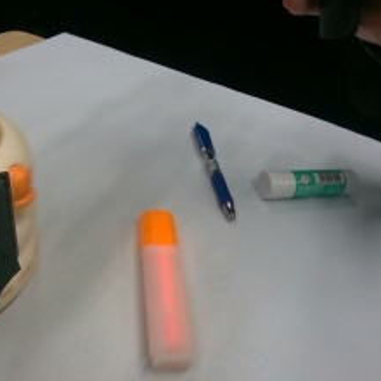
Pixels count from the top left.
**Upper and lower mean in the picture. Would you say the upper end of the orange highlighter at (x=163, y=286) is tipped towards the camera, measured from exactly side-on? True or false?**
False.

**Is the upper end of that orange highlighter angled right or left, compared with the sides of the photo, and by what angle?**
Left by 7 degrees.

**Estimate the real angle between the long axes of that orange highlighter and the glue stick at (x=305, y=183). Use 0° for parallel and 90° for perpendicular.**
83 degrees.

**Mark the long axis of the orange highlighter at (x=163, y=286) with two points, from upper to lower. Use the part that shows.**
(x=155, y=209) and (x=173, y=370)

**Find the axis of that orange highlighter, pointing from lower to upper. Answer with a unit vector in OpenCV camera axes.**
(-0.15, -0.68, 0.72)

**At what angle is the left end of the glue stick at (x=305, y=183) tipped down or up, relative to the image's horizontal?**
Down by 3 degrees.

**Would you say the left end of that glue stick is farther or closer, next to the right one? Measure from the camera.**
Closer.

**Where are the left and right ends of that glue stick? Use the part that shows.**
(x=256, y=185) and (x=357, y=181)

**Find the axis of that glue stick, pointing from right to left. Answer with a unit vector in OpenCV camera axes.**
(-0.95, 0.05, -0.32)

